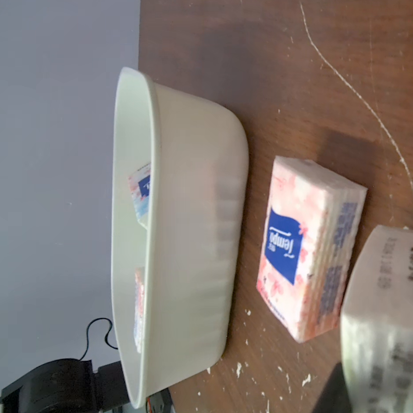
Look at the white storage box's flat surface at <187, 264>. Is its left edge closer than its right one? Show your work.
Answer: Normal (right, down, forward): [0.46, 0.35, -0.82]
Result: yes
